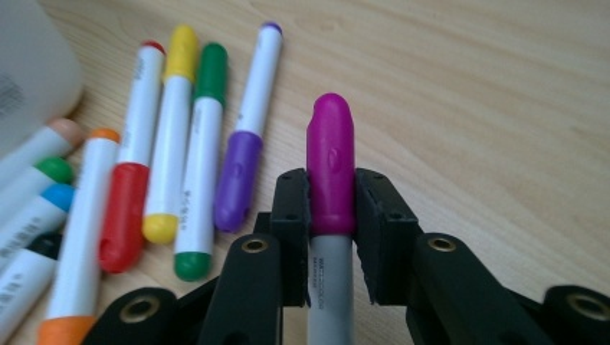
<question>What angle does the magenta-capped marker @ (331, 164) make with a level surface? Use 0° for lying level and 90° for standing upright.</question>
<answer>9°.</answer>
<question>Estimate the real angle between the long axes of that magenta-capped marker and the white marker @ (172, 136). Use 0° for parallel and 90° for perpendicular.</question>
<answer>9°.</answer>
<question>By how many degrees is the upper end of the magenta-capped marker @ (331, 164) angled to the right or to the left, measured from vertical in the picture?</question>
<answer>Left by 3°.</answer>
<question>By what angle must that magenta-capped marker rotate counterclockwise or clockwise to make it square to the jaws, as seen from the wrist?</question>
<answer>Turn it CW by 2°.</answer>
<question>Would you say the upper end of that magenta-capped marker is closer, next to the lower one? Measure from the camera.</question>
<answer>No.</answer>
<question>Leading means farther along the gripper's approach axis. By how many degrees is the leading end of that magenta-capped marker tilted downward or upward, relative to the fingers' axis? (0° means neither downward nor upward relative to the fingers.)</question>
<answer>Up by 52°.</answer>
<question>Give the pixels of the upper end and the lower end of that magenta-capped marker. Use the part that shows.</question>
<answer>(327, 94) and (335, 234)</answer>
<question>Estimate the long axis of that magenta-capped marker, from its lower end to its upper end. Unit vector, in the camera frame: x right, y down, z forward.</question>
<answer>x=-0.02, y=-0.94, z=0.35</answer>
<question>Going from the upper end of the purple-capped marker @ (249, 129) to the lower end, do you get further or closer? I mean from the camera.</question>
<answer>Closer.</answer>
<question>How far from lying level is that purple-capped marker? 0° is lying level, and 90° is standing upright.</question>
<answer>1°.</answer>
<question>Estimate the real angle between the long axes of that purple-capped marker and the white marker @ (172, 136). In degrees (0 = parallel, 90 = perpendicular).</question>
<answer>11°.</answer>
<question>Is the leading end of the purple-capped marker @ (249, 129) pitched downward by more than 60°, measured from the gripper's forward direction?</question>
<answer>No.</answer>
